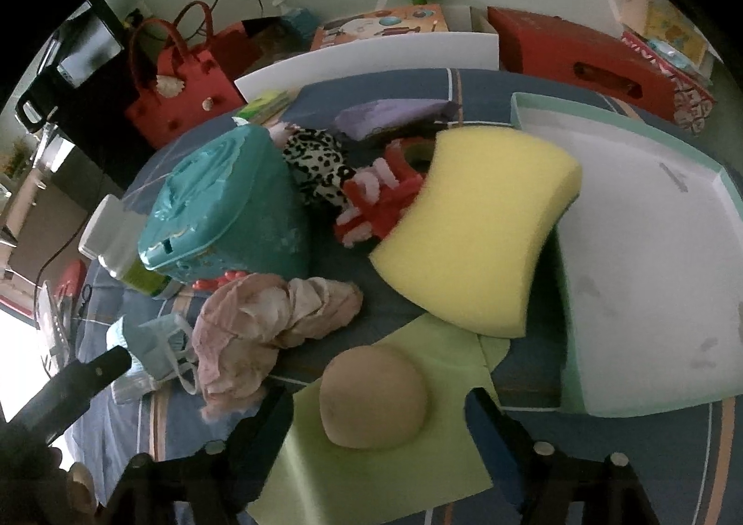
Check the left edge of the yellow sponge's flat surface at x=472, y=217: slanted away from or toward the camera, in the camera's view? away
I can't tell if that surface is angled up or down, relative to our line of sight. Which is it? up
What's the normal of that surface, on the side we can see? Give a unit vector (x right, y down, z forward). x=-0.52, y=-0.33, z=-0.79
